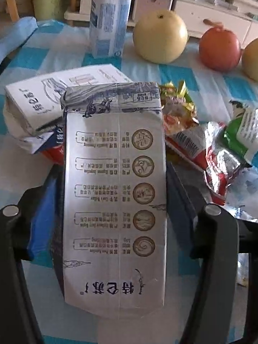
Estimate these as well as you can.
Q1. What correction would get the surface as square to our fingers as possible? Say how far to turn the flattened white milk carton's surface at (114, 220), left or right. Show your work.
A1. Normal (right, down, forward): x=0.10, y=-0.05, z=-0.99
Fingers: x=-0.08, y=-0.51, z=0.85
Result: turn it 1 degree left

